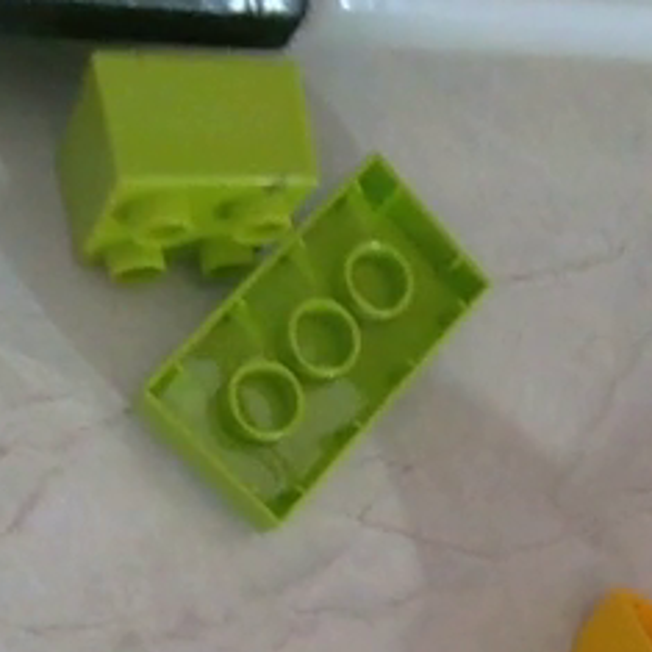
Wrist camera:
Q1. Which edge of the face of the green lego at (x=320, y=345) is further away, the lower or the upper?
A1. upper

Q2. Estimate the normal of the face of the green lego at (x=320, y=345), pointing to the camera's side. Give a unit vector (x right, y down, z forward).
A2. (0.34, -0.34, -0.88)

